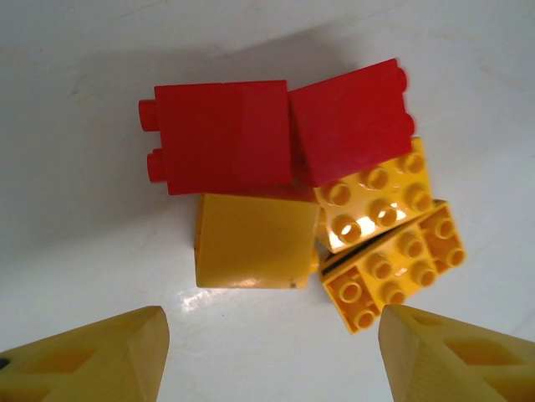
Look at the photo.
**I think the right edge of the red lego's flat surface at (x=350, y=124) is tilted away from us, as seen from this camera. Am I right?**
Yes

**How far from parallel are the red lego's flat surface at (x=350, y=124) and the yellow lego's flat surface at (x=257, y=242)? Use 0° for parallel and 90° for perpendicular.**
1 degree

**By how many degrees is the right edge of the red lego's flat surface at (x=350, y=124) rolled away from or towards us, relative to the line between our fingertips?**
14 degrees away

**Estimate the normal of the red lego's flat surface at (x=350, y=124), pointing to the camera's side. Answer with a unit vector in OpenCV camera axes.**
x=0.24, y=0.24, z=-0.94

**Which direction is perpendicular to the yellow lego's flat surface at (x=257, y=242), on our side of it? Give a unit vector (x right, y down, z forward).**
x=0.22, y=0.24, z=-0.94

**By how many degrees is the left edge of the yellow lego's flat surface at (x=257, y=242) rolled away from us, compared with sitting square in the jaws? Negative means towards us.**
-14

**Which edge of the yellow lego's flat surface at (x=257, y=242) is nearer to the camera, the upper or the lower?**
Upper

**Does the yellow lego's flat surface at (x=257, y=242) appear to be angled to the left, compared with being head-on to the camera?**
No

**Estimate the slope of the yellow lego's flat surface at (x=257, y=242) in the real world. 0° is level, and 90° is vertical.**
0 degrees

